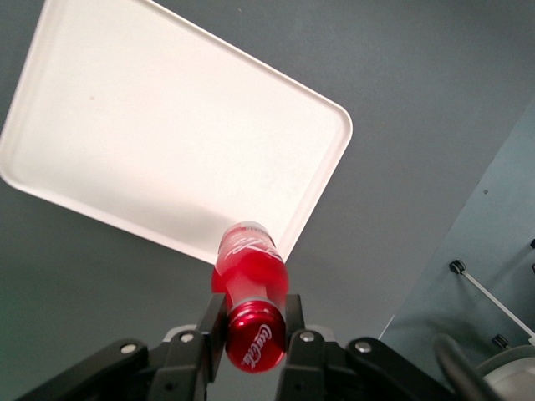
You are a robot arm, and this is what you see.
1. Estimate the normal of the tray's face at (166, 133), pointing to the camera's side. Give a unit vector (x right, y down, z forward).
x=0.15, y=0.24, z=-0.96
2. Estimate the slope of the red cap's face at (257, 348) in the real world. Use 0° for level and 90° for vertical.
14°
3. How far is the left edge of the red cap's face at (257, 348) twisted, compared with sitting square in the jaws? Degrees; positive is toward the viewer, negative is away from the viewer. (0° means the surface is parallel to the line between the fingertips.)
0
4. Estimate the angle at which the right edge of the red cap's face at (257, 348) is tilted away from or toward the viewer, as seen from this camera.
Toward by 4°
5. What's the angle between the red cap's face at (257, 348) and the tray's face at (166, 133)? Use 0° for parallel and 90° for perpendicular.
14°
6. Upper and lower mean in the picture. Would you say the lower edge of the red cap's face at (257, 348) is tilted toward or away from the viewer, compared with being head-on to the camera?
Away
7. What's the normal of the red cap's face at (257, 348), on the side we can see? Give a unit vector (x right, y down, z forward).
x=-0.03, y=0.08, z=-1.00
